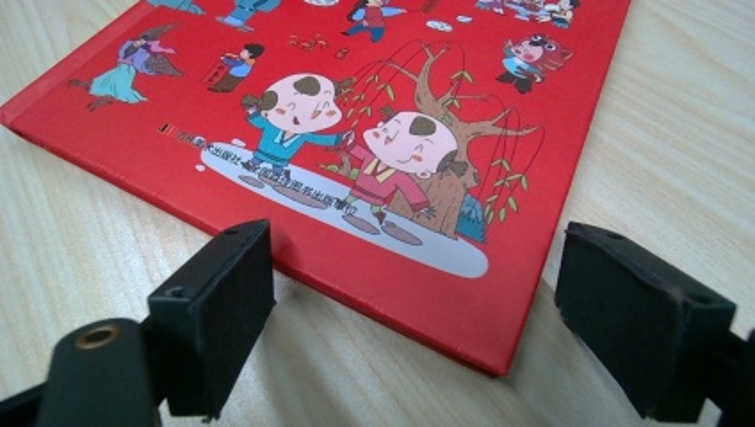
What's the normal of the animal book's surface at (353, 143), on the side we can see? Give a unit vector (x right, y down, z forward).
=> (-0.03, -0.49, -0.87)
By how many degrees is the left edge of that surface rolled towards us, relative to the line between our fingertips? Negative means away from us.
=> -2
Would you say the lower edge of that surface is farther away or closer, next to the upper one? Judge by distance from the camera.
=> closer
